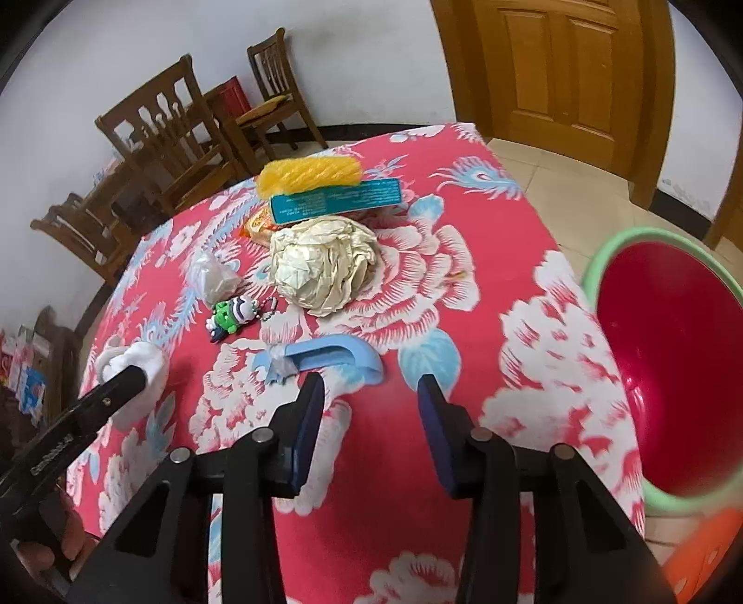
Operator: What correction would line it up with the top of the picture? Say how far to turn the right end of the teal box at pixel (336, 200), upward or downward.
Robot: Turn it down by 11 degrees.
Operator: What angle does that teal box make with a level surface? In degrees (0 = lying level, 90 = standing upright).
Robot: 18 degrees.
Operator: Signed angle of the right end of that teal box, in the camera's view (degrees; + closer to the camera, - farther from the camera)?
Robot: -15
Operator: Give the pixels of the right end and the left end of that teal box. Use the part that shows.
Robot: (401, 190) and (271, 214)
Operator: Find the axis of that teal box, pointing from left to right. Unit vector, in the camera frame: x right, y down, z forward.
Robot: x=0.92, y=-0.27, z=0.29
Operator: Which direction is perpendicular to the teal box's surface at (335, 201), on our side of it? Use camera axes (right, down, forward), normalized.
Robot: x=0.36, y=0.28, z=-0.89
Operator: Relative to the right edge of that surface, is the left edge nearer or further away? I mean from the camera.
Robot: Nearer.
